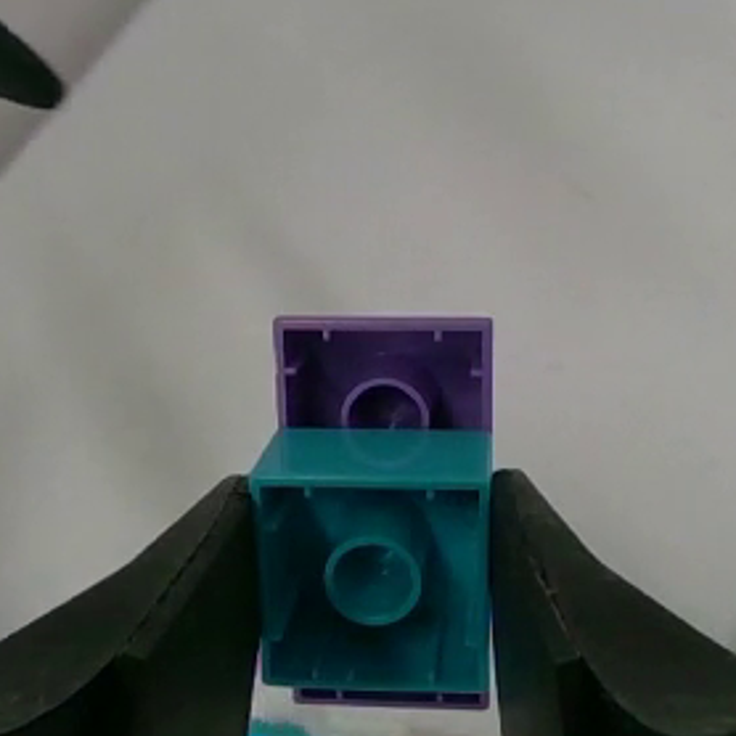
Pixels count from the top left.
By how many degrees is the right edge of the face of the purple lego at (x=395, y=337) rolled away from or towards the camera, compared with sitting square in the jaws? Towards by 4°.
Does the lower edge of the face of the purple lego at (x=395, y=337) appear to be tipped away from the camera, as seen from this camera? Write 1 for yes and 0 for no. 1
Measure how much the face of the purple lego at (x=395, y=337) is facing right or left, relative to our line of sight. Left by 6°.
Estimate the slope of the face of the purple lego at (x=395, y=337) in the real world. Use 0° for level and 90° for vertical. 48°.
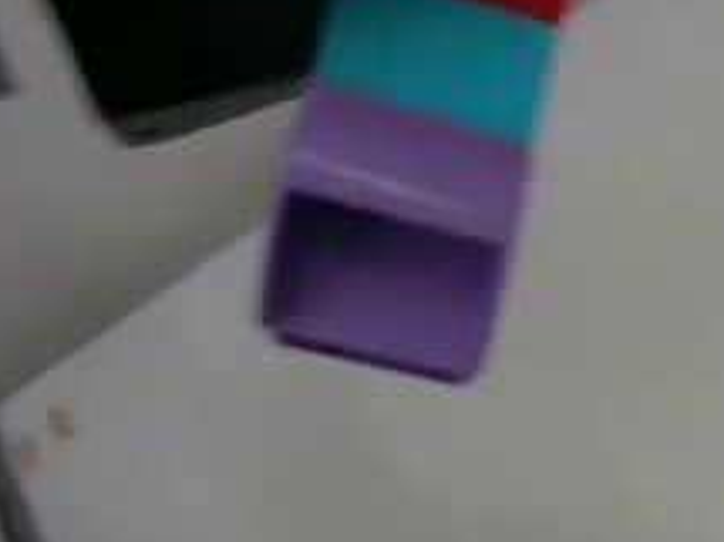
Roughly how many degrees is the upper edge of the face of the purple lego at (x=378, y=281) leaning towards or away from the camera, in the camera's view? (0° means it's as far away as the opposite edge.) Towards by 1°.
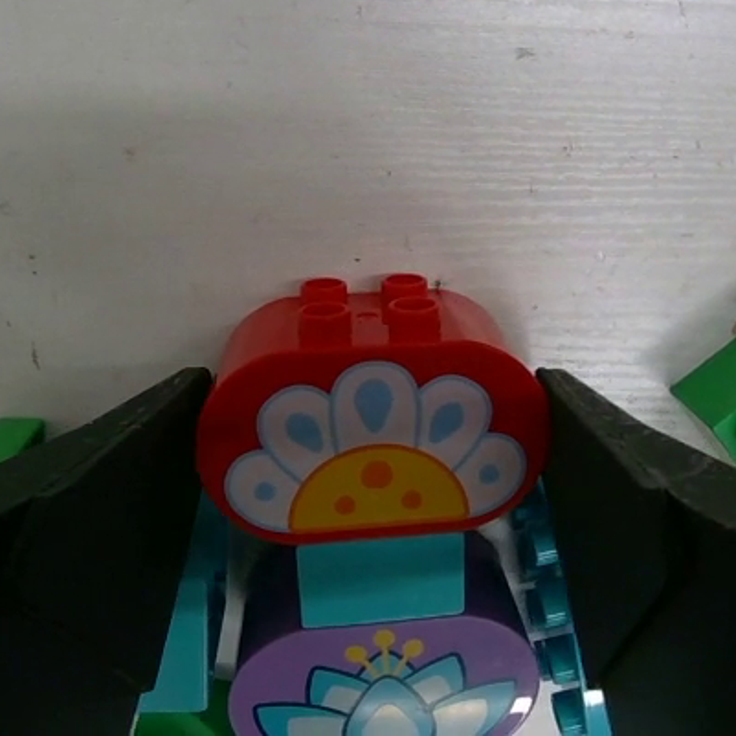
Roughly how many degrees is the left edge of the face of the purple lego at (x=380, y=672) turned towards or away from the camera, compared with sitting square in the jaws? Towards by 5°.
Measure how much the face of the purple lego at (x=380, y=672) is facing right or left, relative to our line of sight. Right by 6°.
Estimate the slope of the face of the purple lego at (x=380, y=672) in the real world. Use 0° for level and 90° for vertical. 1°.
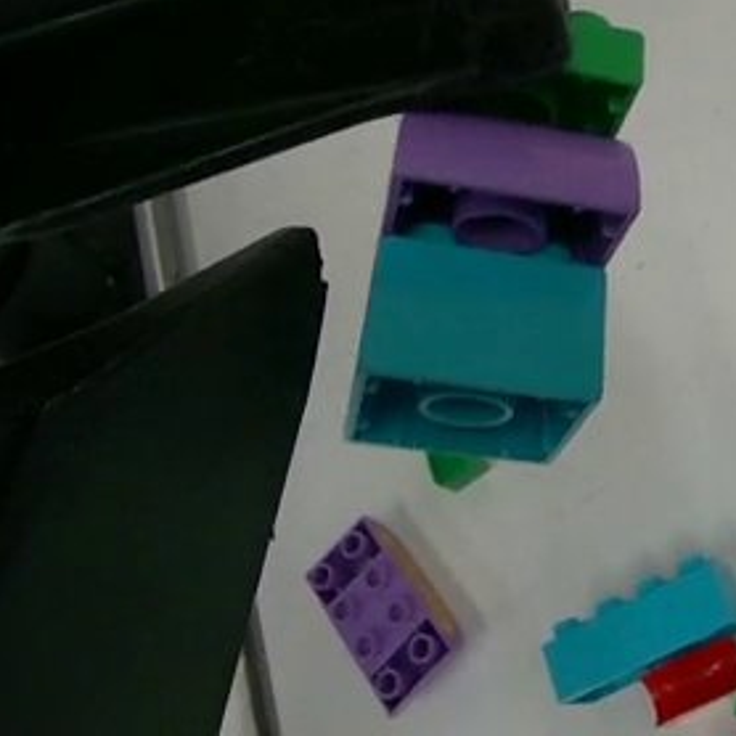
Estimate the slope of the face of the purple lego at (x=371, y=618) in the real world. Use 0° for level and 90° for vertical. 4°.
